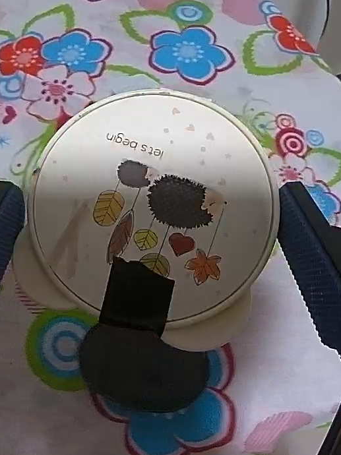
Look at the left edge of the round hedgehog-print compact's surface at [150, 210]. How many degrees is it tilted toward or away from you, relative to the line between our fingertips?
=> 2° away
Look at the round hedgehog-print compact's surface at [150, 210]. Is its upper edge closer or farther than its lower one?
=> farther
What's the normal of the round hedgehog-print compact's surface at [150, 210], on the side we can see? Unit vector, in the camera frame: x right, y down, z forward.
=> [0.02, -0.20, -0.98]
